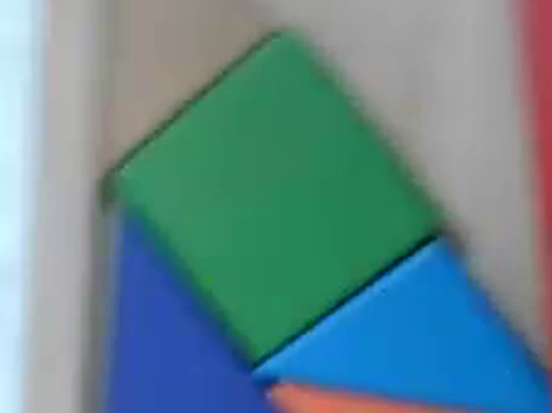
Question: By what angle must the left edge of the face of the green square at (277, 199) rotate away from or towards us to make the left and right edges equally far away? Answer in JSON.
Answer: {"turn": "towards", "degrees": 4}

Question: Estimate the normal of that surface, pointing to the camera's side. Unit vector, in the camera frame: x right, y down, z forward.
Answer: (-0.07, 0.11, -0.99)

